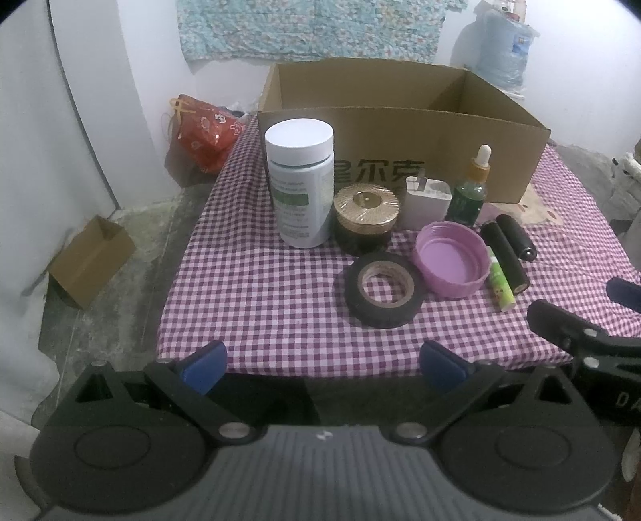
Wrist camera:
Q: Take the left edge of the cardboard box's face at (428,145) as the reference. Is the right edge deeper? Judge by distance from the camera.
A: yep
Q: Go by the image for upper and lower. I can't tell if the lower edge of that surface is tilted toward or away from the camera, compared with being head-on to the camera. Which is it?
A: away from the camera
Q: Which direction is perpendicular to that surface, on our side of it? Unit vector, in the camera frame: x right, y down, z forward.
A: [0.08, 0.79, -0.61]
